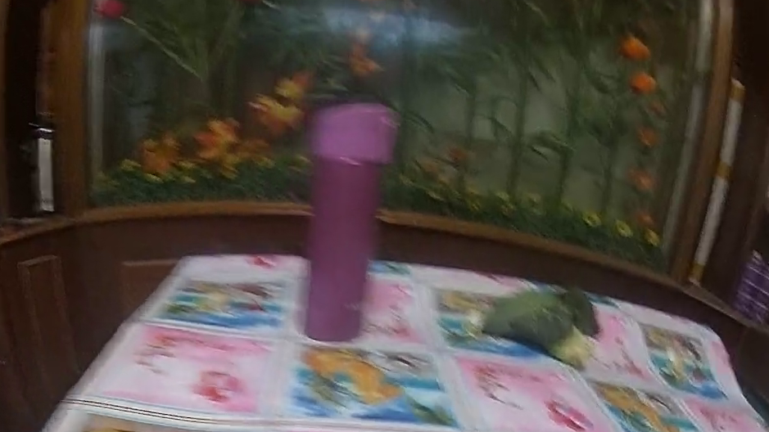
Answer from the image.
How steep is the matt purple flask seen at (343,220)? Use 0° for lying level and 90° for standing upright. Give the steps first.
Ends: upper (358,100); lower (329,342)
Axis, lower to upper (right, down, forward): (0.15, -0.97, -0.17)
Up: (0.13, -0.98, -0.16)
Result: 89°
